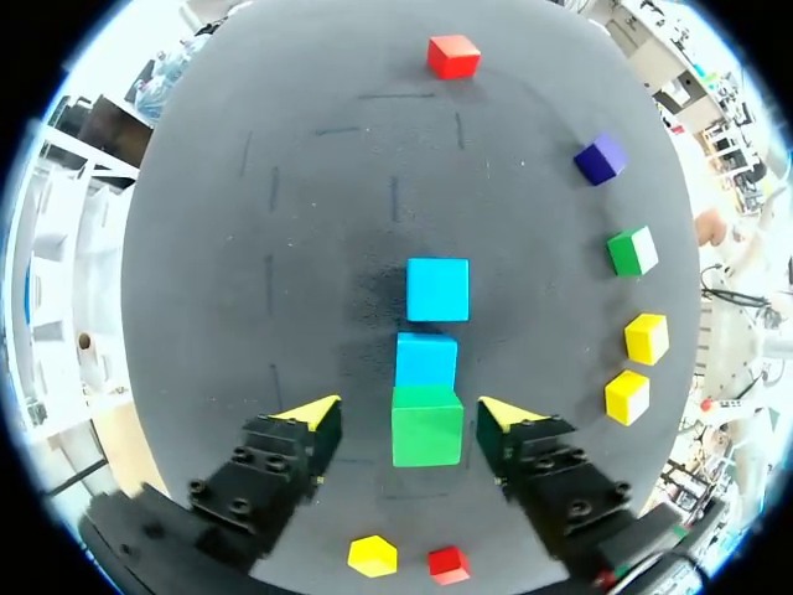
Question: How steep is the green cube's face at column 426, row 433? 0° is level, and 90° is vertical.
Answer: 1 degree

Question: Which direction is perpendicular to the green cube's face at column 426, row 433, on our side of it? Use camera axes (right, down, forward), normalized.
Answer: [-0.01, -0.01, -1.00]

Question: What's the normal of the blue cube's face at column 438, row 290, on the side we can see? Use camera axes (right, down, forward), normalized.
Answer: [-0.03, 0.00, -1.00]

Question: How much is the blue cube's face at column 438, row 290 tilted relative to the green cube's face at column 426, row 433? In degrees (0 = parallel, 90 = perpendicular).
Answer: 1 degree

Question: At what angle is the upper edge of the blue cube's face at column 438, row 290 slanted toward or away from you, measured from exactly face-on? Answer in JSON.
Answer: {"direction": "away", "degrees": 1}

